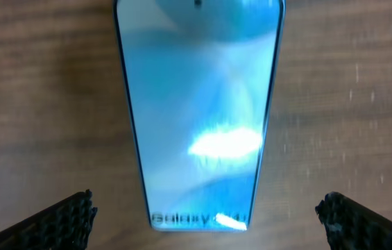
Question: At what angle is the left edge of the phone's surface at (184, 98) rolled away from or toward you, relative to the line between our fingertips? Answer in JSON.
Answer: {"direction": "away", "degrees": 2}

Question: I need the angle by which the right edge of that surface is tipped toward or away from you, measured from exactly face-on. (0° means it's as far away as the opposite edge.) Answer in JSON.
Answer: {"direction": "toward", "degrees": 6}

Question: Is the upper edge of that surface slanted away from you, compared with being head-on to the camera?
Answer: no

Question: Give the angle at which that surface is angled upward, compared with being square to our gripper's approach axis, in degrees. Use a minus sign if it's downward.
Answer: -2

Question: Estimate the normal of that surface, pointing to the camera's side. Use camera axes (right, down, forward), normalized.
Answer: [-0.05, 0.47, -0.88]

